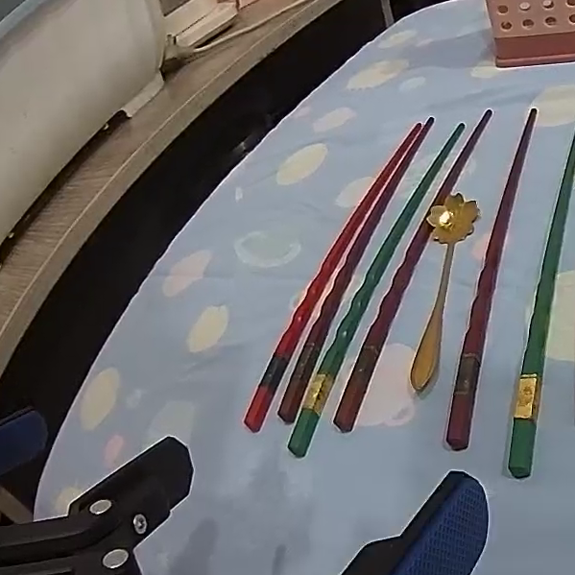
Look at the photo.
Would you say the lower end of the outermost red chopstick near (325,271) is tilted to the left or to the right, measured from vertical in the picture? To the left
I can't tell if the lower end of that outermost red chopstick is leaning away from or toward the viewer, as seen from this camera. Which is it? Toward the viewer
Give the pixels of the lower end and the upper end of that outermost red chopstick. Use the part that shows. (249,430) and (420,123)
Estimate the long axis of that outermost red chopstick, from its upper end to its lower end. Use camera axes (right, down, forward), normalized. (-0.46, 0.72, -0.52)
